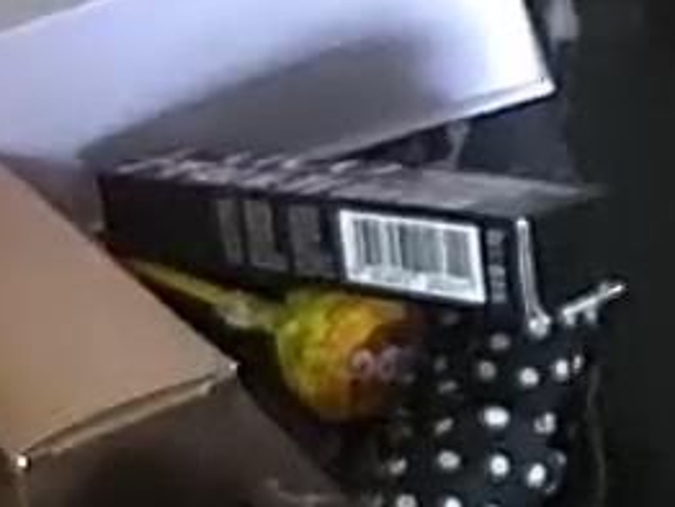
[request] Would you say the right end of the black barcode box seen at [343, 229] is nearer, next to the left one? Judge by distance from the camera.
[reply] Yes
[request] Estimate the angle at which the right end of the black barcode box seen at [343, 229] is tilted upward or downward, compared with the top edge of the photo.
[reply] Down by 7 deg
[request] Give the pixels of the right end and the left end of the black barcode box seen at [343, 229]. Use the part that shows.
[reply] [596, 259] and [92, 199]
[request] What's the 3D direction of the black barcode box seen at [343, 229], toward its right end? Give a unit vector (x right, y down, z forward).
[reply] x=0.70, y=0.09, z=-0.71
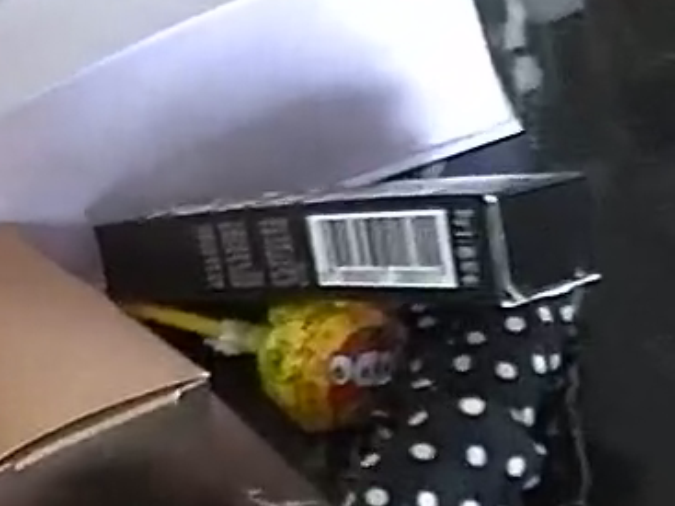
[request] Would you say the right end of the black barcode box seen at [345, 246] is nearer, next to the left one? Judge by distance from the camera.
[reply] Yes
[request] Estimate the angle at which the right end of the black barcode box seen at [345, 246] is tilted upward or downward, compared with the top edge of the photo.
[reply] Up by 5 deg
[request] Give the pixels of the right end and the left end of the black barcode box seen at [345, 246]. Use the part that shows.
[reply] [593, 232] and [99, 271]
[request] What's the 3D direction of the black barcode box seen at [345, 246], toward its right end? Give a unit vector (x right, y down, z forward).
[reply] x=0.68, y=-0.05, z=-0.73
